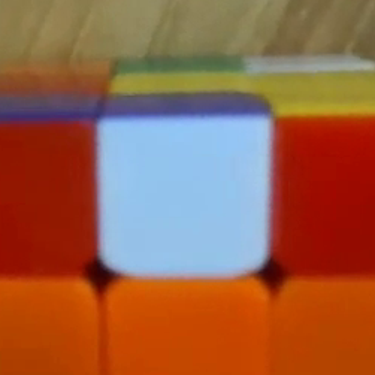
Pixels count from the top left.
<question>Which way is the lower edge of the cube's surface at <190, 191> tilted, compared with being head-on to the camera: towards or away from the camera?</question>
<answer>Away from the camera</answer>
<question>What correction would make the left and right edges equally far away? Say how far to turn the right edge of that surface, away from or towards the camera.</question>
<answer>Turn it towards the camera by 6 deg</answer>
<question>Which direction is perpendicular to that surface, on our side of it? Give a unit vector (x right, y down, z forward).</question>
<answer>[0.10, 0.24, -0.97]</answer>
